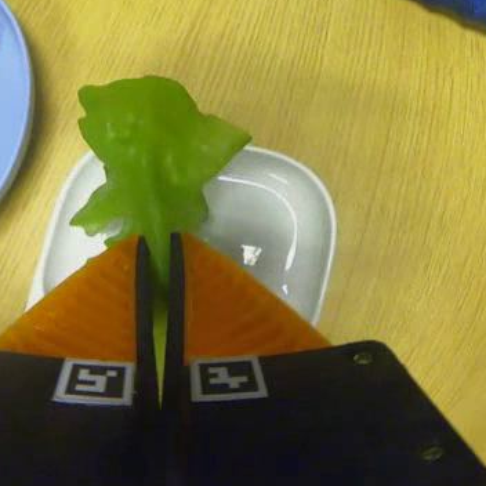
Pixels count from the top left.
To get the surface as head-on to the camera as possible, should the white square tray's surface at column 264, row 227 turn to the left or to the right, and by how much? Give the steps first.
Normal (right, down, forward): (0.06, 0.07, -1.00)
Result: turn it 6° to the left
